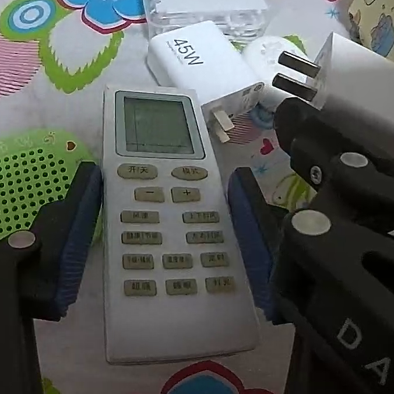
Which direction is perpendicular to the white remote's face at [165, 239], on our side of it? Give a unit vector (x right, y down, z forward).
[0.17, -0.44, -0.88]
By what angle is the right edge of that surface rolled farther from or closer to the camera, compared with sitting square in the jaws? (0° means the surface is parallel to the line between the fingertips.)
farther by 4 deg
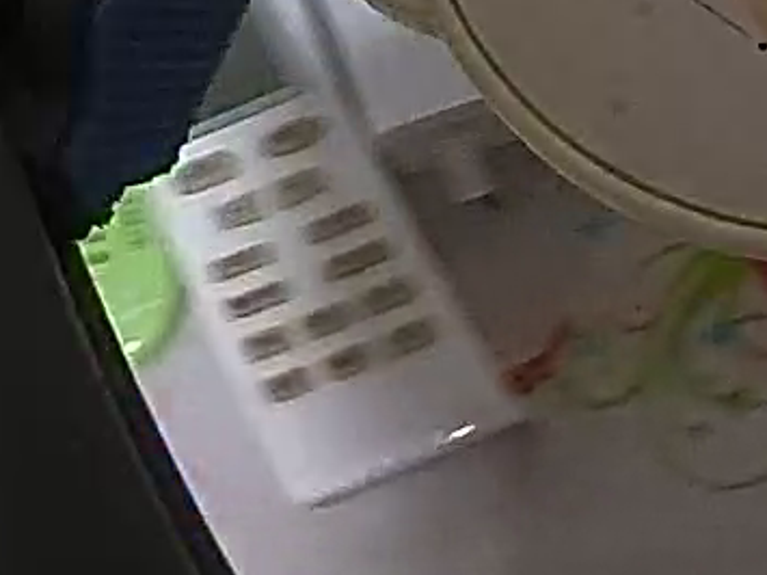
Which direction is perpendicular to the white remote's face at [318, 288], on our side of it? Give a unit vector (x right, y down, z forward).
[-0.27, -0.18, -0.95]
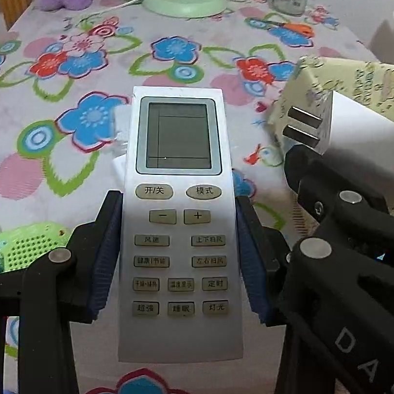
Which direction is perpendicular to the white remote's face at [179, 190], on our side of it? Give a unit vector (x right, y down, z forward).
[0.11, -0.35, -0.93]
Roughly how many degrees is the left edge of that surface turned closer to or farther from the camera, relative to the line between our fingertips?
closer by 2 deg
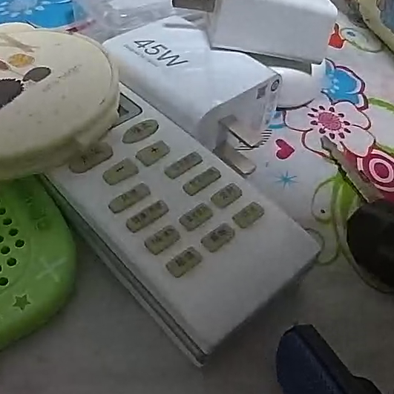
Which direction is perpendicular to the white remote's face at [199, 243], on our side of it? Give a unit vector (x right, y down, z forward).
[0.11, -0.63, -0.77]
